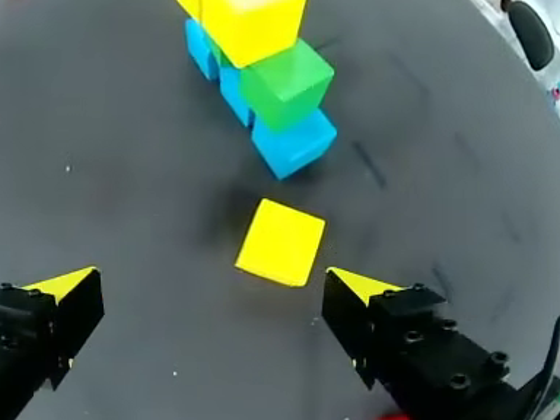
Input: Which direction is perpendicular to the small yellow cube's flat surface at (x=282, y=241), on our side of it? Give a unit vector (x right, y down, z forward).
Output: [0.17, -0.19, -0.97]
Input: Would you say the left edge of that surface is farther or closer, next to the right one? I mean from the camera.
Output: Closer.
